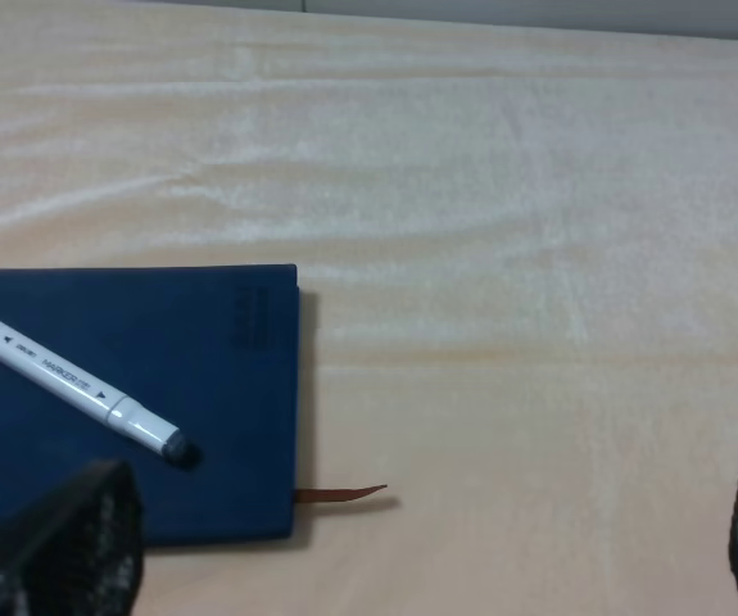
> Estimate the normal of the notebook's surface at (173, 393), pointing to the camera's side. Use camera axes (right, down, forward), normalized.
[0.02, -0.60, -0.80]
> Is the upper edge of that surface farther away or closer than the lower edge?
farther away
